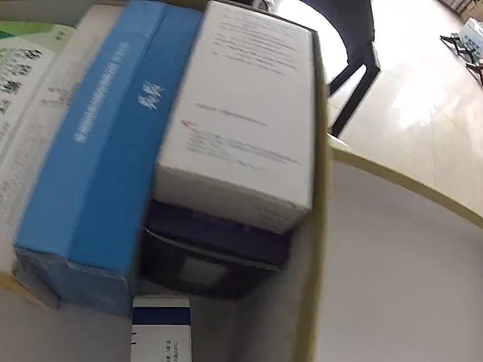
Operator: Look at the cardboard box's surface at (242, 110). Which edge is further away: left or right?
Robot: the right edge
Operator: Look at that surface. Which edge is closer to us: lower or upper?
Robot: the lower edge
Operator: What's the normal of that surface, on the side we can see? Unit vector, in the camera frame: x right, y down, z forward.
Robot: [0.28, -0.48, -0.83]
